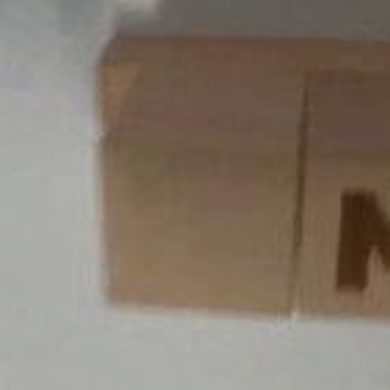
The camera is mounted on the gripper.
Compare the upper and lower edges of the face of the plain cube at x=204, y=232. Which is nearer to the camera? the upper edge
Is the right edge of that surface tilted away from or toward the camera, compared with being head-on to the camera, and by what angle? toward the camera by 6°
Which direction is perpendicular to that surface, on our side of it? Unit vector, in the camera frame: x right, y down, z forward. [-0.09, 0.53, -0.84]
